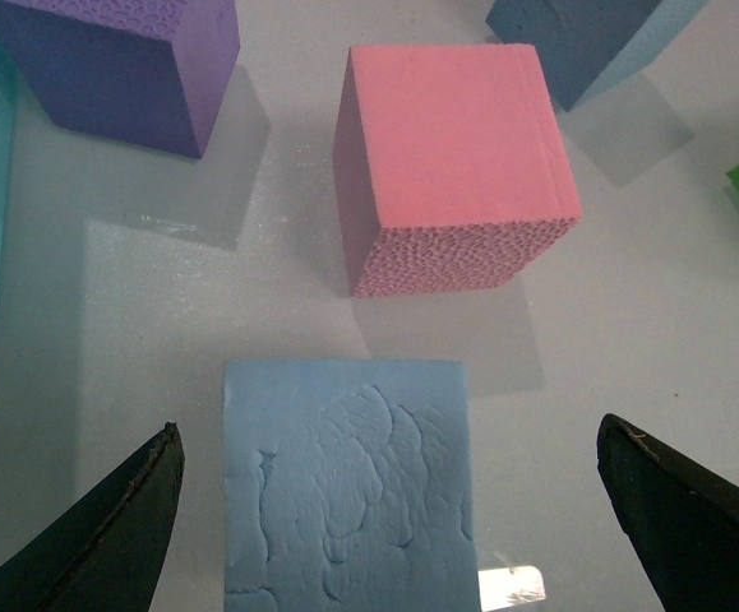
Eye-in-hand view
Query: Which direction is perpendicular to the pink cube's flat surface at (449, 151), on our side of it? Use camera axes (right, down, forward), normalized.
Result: (0.15, -0.30, -0.94)
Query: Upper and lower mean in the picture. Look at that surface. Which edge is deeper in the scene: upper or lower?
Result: The upper edge.
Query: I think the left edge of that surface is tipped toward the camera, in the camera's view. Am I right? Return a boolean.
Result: True
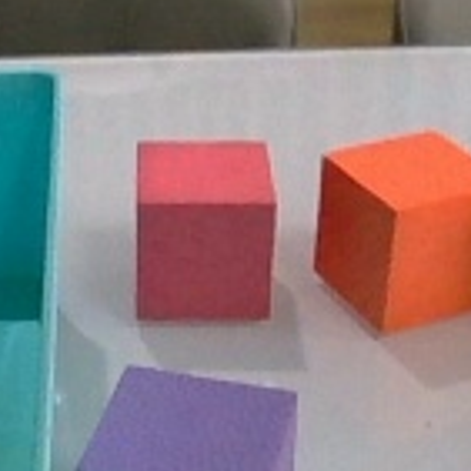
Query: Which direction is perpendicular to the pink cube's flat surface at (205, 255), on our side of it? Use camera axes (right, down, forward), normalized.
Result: (0.09, 0.54, -0.84)
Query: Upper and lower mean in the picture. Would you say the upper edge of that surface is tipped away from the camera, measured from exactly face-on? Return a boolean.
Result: False
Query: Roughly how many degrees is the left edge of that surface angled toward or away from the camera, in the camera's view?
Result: 5° toward the camera.
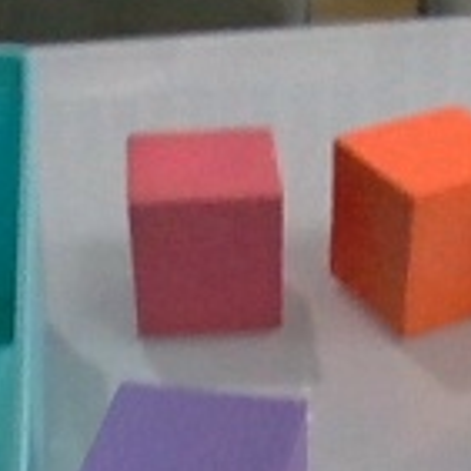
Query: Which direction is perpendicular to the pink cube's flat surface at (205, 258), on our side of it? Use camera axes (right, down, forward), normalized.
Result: (0.09, 0.52, -0.85)
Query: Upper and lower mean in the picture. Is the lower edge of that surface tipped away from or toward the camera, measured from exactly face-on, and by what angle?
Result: 32° away from the camera.
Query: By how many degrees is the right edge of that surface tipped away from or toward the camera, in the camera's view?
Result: 5° away from the camera.
